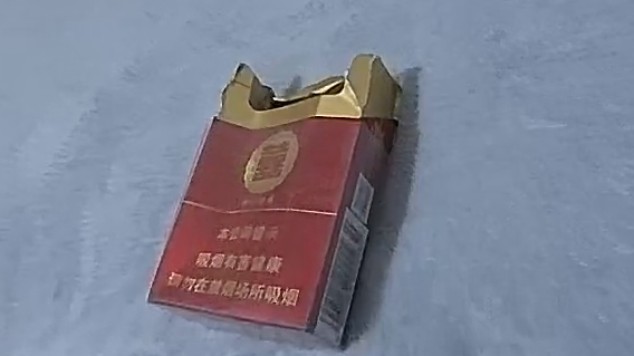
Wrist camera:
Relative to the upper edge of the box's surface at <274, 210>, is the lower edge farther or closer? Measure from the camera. closer
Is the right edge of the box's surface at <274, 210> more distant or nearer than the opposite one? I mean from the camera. nearer
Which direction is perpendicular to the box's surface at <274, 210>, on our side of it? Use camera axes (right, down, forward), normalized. [-0.47, -0.46, -0.75]
